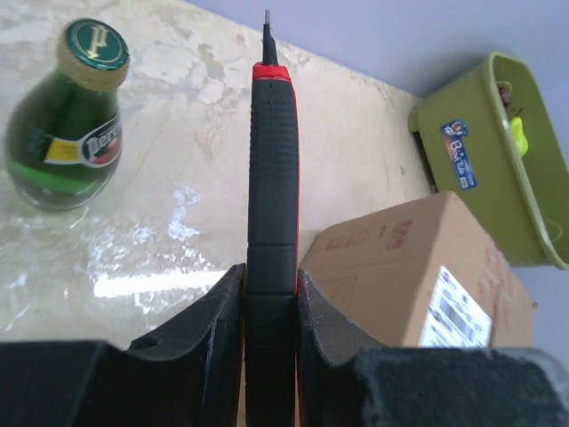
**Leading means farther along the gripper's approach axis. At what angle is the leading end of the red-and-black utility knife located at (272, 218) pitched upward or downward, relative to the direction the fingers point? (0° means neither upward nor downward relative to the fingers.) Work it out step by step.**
Ends: upper (276, 11); lower (267, 426)
Axis, lower to upper (right, down, forward): x=0.02, y=-1.00, z=0.08
Fingers: x=0.00, y=-0.74, z=0.67
Result: 38 deg up

